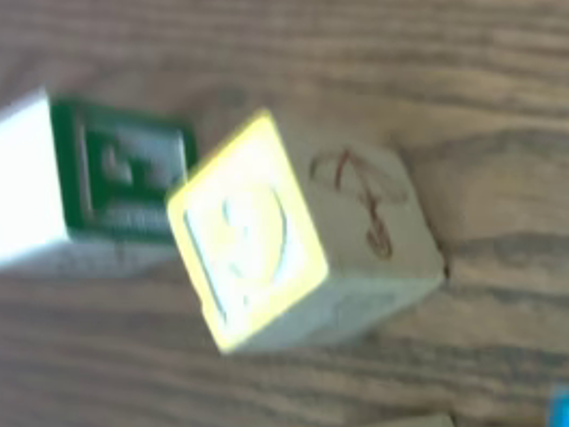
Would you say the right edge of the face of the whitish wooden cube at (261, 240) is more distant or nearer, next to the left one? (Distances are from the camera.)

nearer

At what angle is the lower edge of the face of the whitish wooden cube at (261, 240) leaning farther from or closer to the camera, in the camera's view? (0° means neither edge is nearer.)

closer by 4 deg

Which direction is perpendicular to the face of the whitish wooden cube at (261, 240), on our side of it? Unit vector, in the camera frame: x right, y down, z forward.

(-0.73, -0.08, -0.68)

